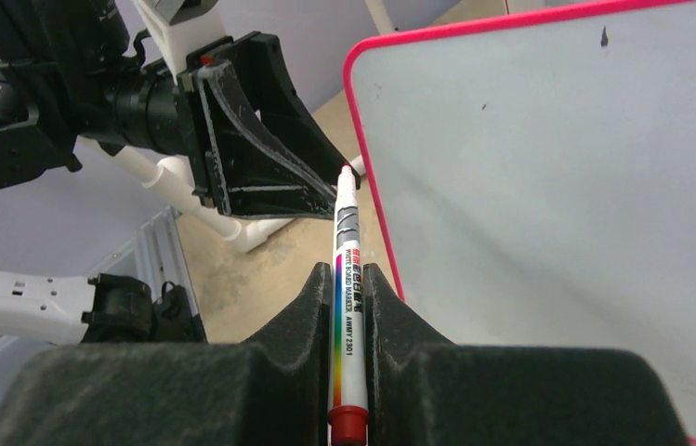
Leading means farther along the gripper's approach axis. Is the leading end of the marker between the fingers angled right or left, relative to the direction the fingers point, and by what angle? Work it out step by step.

Ends: upper <345, 166>; lower <350, 445>
Axis, lower to upper (right, down, forward): [-0.01, -0.52, 0.85]
Fingers: [0.01, -0.72, 0.70]
Result: left by 1 deg

